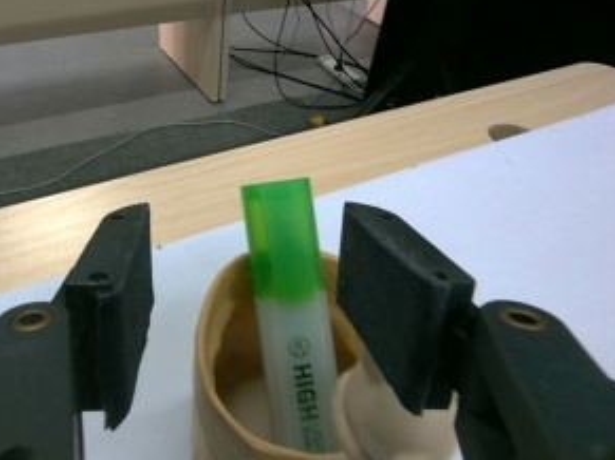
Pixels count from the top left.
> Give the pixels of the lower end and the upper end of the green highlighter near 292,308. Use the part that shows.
307,452 and 278,180
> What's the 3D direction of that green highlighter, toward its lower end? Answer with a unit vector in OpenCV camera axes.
(0.11, 0.99, -0.04)
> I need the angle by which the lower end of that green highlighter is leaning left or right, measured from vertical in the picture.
6 degrees right
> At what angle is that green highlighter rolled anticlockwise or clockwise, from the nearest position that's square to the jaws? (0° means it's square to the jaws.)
6 degrees anticlockwise
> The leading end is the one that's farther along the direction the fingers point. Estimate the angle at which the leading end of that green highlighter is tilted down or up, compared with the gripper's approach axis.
66 degrees up
